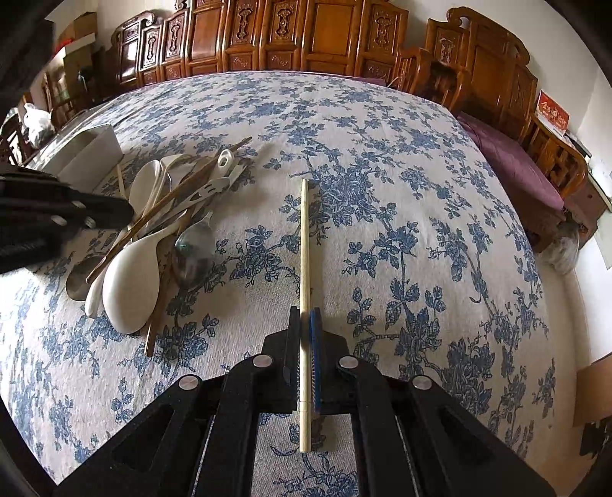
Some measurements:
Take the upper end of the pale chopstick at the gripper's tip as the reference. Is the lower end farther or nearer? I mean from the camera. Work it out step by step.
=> Ends: lower (306, 452); upper (304, 179)
Axis, upper to lower (right, down, forward): [0.01, 0.78, -0.62]
Result: Nearer.
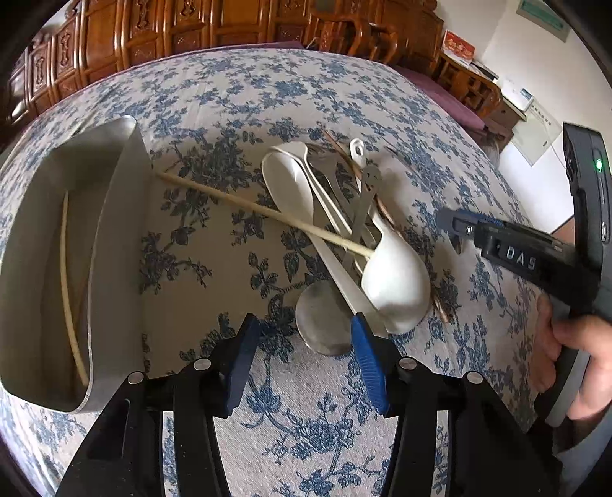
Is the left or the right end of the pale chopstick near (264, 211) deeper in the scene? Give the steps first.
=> Ends: left (155, 173); right (372, 254)
Axis, right to left (right, down, forward): [-0.92, -0.38, 0.12]
Result: The left end.
